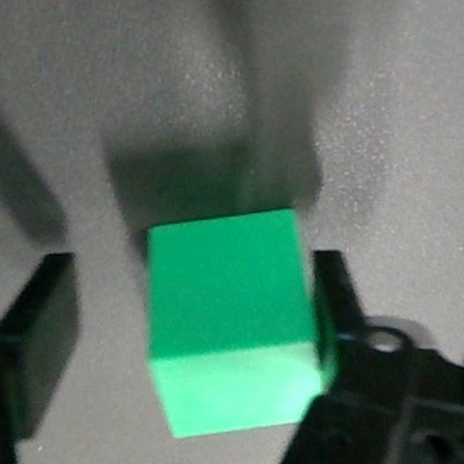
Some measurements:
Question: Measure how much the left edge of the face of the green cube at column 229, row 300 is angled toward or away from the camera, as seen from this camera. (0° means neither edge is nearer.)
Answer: away from the camera by 5°

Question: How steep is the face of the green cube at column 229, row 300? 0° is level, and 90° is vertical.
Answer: 85°

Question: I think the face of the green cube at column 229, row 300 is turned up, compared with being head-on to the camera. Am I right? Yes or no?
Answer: yes

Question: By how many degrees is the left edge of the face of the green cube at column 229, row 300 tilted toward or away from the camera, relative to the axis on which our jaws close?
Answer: away from the camera by 3°

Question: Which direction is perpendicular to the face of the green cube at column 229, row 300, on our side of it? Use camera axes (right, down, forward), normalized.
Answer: [-0.07, -0.55, -0.83]

